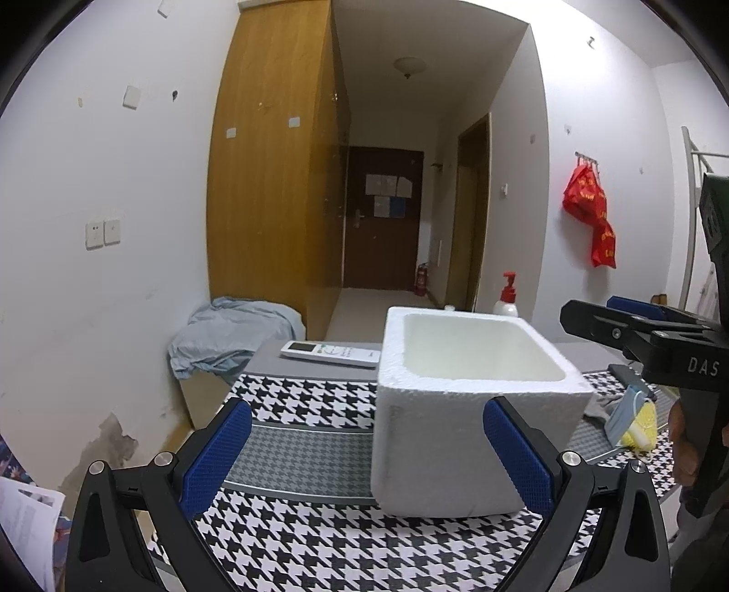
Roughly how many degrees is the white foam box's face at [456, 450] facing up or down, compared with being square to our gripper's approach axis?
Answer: 4° down.
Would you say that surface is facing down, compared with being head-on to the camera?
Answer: Yes.
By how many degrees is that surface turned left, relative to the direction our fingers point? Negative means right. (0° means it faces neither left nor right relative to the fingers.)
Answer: 7
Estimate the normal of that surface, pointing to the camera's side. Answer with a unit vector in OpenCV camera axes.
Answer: (-0.12, 0.25, -0.96)
